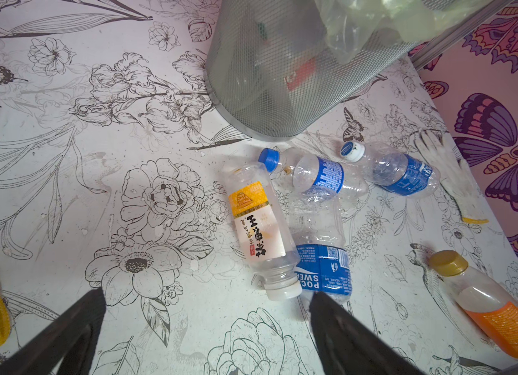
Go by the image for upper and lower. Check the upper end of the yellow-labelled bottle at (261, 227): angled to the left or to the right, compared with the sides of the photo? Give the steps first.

Ends: upper (241, 165); lower (284, 299)
Result: Left

